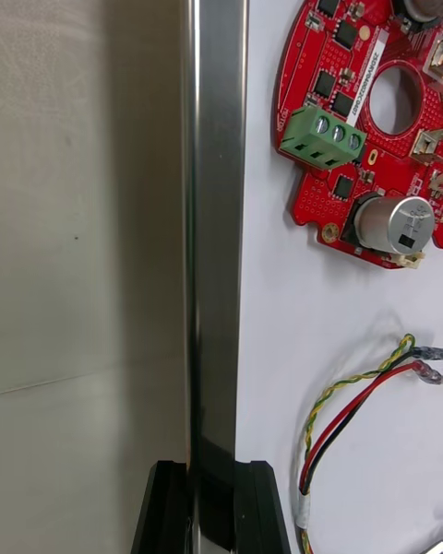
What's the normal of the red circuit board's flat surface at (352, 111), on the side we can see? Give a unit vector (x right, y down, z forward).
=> x=0.36, y=0.23, z=-0.90
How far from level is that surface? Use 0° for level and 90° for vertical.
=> 3 degrees
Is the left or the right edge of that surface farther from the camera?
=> Right
